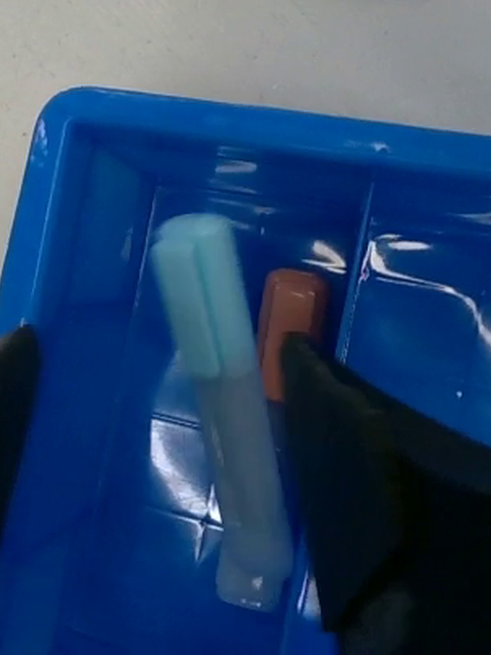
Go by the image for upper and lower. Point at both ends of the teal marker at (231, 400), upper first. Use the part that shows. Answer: (193, 213) and (273, 609)
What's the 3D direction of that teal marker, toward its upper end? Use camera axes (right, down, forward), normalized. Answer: x=-0.18, y=-0.95, z=-0.25
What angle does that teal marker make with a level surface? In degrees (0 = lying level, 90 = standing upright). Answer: 15 degrees.
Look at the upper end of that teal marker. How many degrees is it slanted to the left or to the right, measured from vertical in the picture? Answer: To the left by 11 degrees.
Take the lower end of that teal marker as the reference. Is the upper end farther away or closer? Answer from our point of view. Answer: Closer.
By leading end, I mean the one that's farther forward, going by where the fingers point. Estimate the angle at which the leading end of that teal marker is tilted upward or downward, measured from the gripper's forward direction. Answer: Upward by 48 degrees.
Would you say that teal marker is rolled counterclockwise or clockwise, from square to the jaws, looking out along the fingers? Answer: Counterclockwise.
